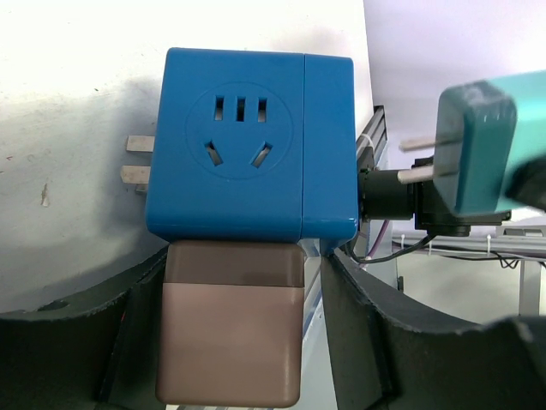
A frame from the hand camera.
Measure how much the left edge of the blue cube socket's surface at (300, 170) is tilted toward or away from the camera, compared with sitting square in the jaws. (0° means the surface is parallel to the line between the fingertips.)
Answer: 3 degrees toward
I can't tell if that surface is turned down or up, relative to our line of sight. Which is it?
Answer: up
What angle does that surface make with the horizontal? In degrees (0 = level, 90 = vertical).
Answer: 60 degrees
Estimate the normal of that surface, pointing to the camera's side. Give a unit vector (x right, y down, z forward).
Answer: [0.05, -0.27, -0.96]
